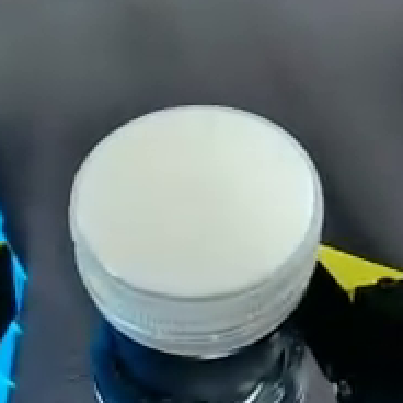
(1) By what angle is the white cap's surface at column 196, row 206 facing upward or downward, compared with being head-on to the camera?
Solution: upward by 30 degrees
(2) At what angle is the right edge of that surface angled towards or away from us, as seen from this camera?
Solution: towards us by 3 degrees
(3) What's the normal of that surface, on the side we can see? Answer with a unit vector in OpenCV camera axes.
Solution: [-0.03, -0.51, -0.86]
